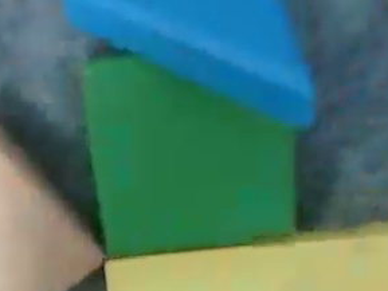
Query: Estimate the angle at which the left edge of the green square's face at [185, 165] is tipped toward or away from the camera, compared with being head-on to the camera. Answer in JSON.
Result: {"direction": "toward", "degrees": 4}
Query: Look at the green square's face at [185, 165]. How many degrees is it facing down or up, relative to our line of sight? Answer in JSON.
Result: {"direction": "down", "degrees": 14}
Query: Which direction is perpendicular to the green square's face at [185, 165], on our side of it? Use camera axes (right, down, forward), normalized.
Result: [0.09, 0.21, -0.97]
